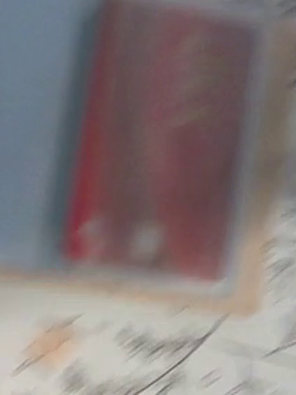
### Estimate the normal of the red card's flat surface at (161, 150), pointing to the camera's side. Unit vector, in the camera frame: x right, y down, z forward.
[0.56, -0.14, -0.82]

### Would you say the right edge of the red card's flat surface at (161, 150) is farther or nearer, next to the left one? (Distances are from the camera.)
Farther

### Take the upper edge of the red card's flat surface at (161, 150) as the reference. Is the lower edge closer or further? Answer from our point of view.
Closer

